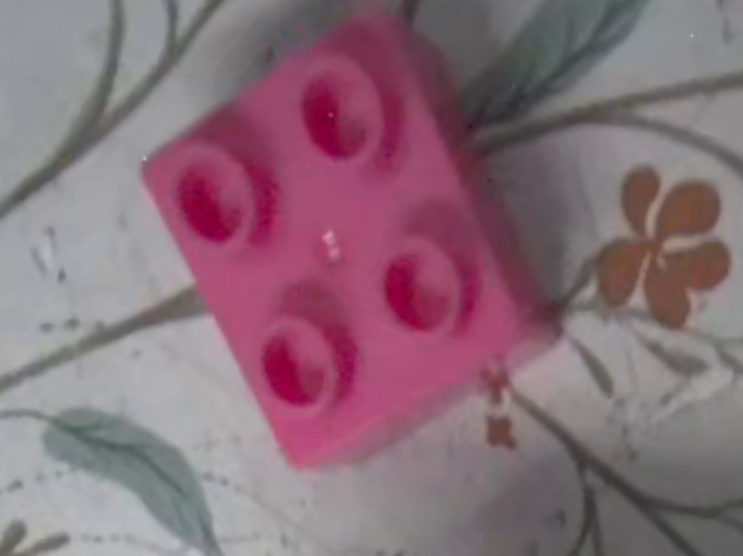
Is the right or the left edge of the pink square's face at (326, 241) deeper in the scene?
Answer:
the left edge
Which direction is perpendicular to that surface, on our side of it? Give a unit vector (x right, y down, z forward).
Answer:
x=-0.29, y=-0.05, z=-0.95
